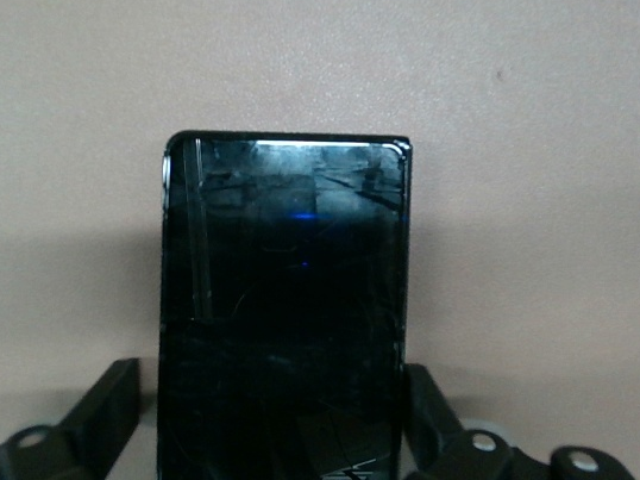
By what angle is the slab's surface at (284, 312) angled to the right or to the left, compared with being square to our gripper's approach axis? 0°.
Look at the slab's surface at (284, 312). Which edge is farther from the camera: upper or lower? Lower.
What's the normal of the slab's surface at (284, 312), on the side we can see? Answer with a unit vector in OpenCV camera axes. [0.04, 0.10, -0.99]
